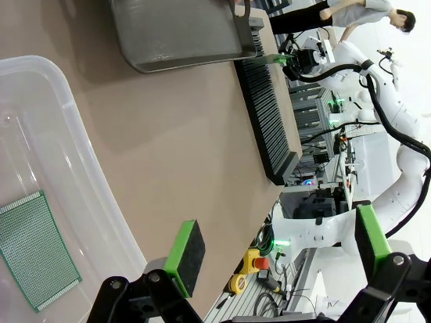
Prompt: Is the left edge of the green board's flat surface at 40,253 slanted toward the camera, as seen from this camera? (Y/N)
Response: Y

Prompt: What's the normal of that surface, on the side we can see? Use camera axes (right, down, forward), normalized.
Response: [0.83, -0.10, -0.55]

